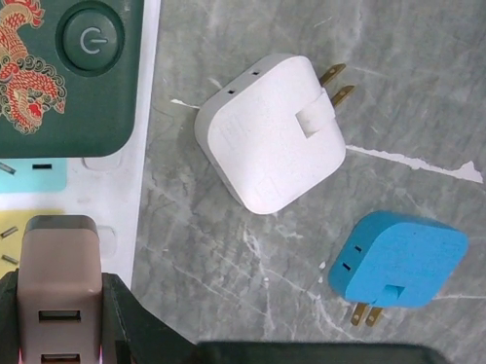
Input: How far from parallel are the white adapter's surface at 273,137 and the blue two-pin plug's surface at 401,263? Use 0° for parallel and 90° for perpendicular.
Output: 2°
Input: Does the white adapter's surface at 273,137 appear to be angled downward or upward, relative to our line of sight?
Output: Downward
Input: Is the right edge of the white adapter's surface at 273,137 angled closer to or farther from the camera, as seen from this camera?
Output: Farther from the camera
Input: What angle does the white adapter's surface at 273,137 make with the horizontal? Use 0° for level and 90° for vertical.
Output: 2°
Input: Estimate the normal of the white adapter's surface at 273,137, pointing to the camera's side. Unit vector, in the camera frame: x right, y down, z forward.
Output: x=0.47, y=0.34, z=-0.82
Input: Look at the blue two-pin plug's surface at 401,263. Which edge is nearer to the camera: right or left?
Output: The left edge
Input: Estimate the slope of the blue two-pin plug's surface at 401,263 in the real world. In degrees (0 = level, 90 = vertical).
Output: 1°
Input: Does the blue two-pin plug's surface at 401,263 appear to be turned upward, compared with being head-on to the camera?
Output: No
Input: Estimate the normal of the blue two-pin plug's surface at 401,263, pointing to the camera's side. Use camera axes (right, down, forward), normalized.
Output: x=0.44, y=0.36, z=-0.82
